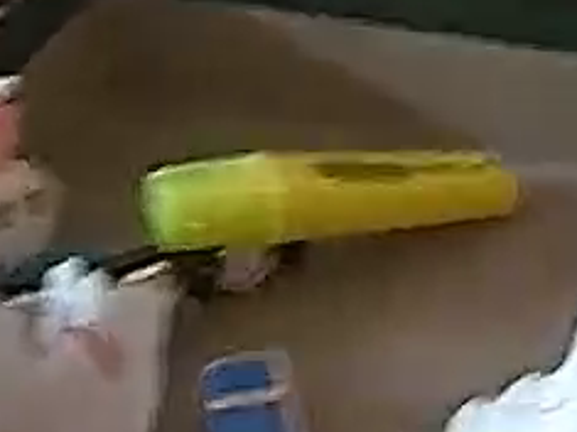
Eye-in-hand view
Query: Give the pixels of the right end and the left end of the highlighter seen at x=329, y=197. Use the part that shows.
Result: x=518, y=179 and x=140, y=212
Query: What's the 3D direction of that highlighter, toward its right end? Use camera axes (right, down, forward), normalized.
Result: [0.91, -0.09, 0.41]
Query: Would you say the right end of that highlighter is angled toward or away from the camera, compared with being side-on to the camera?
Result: Away
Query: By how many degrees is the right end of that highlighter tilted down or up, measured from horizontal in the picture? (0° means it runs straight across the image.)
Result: Up by 5°
